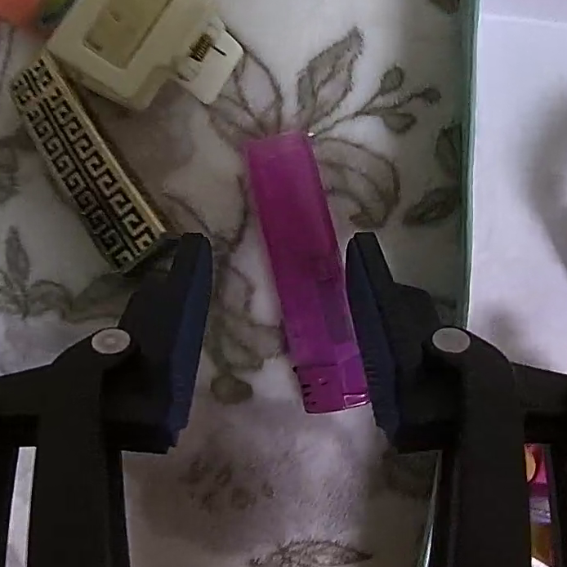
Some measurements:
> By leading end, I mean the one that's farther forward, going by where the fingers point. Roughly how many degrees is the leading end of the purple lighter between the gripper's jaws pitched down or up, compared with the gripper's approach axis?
up by 55 degrees
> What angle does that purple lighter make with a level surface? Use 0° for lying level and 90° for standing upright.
0 degrees
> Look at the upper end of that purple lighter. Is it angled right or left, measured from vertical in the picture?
left
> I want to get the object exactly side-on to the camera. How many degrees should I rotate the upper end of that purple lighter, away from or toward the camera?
turn it toward the camera by 2 degrees
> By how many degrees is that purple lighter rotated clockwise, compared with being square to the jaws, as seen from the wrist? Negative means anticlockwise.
-15
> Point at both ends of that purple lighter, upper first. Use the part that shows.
<274, 135> and <338, 410>
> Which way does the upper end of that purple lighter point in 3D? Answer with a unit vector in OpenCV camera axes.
x=-0.22, y=-0.98, z=0.02
